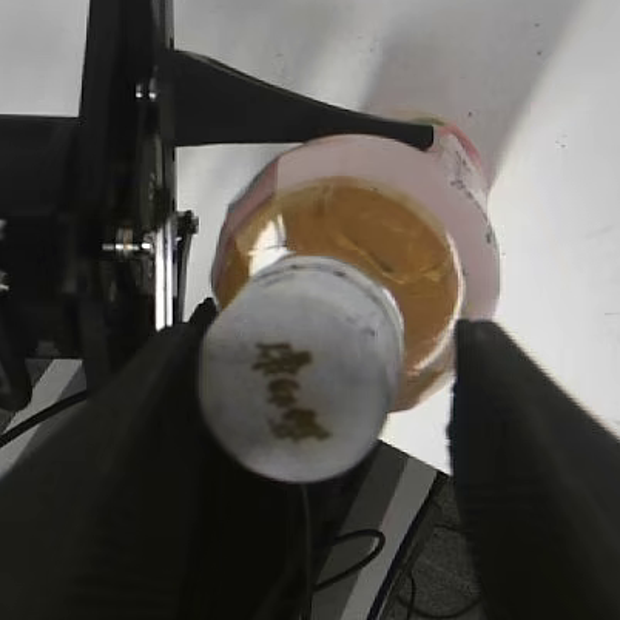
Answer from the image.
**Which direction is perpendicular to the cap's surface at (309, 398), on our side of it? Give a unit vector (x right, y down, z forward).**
[-0.12, 0.27, -0.95]

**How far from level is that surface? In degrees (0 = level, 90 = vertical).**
8°

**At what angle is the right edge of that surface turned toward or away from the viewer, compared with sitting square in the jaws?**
7° toward the viewer

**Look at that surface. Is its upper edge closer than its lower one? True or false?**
true

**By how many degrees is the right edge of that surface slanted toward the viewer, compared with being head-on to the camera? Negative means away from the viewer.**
8

